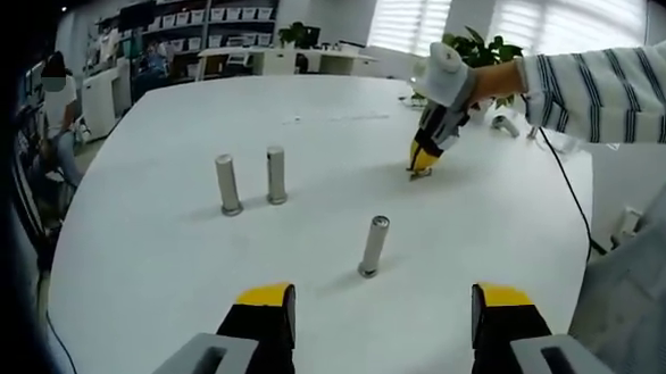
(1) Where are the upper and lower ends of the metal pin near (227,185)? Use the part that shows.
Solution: (223,154) and (233,215)
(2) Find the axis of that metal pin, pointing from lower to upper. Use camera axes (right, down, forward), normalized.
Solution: [0.09, -0.83, -0.55]
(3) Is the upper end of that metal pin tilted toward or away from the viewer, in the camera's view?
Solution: toward the viewer
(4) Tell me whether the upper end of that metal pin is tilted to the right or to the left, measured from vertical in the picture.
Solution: to the left
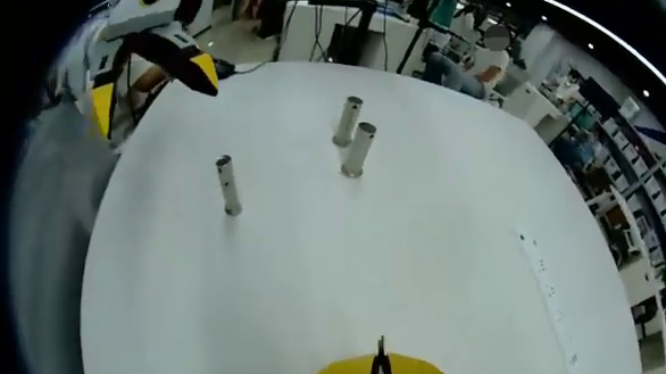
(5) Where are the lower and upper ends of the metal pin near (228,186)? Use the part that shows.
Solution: (235,215) and (222,156)
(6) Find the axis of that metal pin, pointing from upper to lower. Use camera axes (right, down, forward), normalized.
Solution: [-0.18, 0.67, 0.72]
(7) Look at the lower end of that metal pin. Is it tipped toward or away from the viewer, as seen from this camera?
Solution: away from the viewer
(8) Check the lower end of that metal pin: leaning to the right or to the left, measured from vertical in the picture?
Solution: to the right
